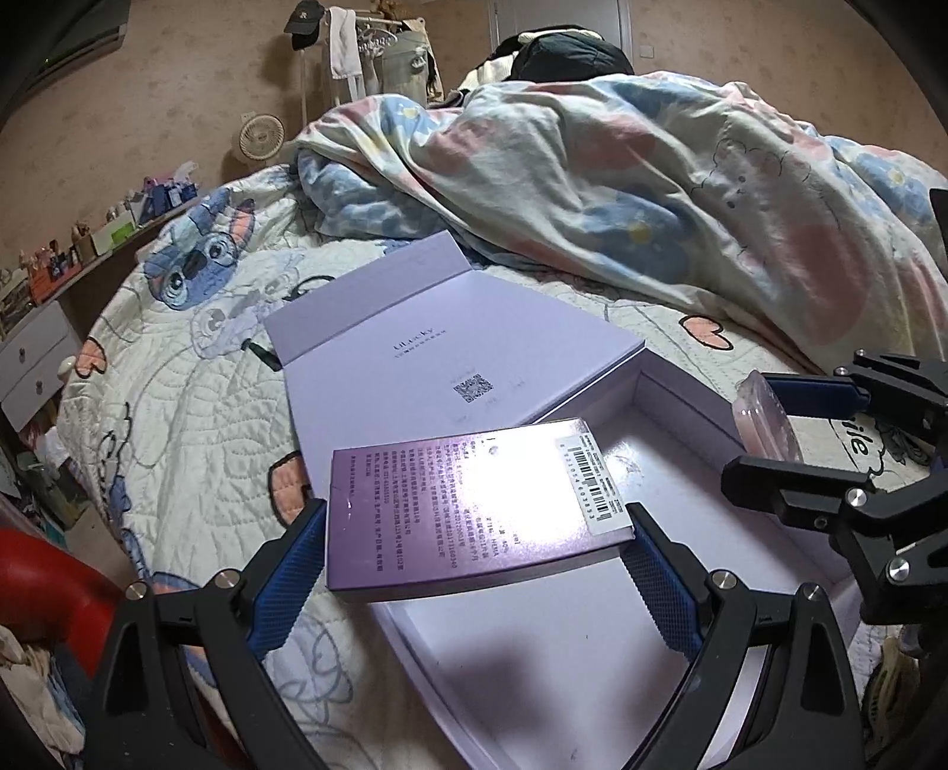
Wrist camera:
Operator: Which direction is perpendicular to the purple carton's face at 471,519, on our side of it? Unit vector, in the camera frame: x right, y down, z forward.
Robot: x=-0.02, y=-0.71, z=-0.70
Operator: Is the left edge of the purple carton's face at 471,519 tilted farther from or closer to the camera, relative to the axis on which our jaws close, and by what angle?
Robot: Farther from the camera by 2°.
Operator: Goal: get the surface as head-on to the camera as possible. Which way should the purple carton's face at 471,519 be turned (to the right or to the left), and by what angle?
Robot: Turn it to the right by 1°.
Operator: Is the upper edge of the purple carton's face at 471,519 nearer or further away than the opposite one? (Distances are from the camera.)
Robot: Further away.
